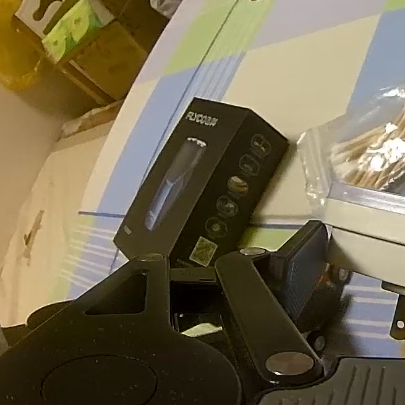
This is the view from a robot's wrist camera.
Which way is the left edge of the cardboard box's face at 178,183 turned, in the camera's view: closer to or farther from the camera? Farther from the camera
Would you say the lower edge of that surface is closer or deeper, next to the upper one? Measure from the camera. Closer
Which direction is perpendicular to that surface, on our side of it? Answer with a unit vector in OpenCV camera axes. (-0.71, -0.42, -0.57)
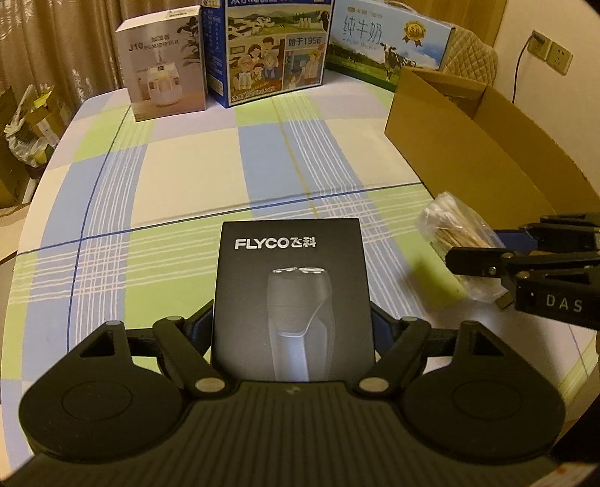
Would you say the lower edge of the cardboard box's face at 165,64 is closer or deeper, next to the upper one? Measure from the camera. Deeper
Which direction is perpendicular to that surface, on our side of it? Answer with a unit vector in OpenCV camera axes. (0.24, 0.81, -0.53)
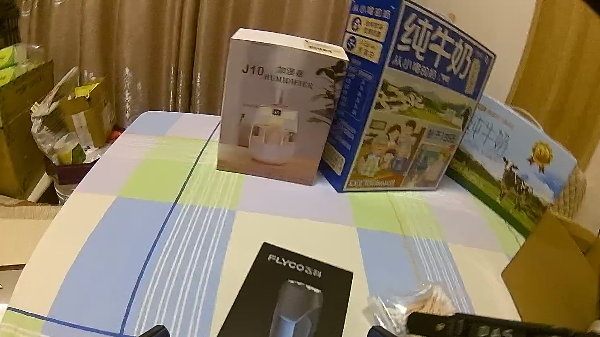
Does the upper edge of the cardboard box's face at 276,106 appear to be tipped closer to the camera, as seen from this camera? Yes
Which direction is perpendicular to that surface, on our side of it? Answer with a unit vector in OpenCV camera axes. (0.02, 0.49, -0.87)
